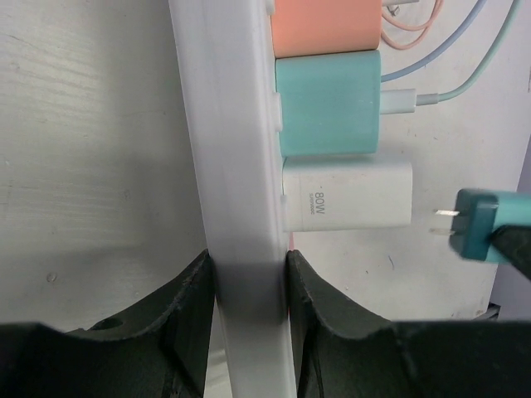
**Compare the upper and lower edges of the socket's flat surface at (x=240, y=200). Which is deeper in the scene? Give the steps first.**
Normal (right, down, forward): [0.00, 0.27, -0.96]
Result: lower

